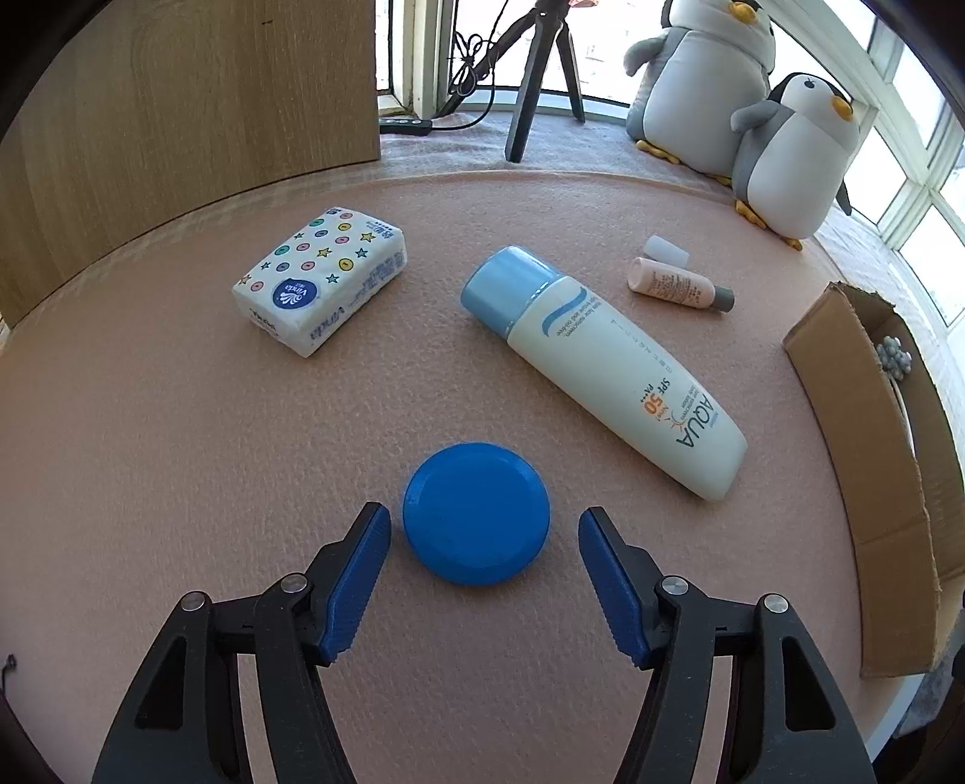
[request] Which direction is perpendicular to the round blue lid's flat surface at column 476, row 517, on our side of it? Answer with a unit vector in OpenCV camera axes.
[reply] (0.08, -0.49, -0.87)
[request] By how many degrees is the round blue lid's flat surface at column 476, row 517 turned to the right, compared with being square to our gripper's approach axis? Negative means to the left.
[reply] 6
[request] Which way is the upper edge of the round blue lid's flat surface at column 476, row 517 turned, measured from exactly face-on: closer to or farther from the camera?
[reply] Farther
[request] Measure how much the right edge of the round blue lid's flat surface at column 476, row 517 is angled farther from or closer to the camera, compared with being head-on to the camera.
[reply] 4 degrees farther
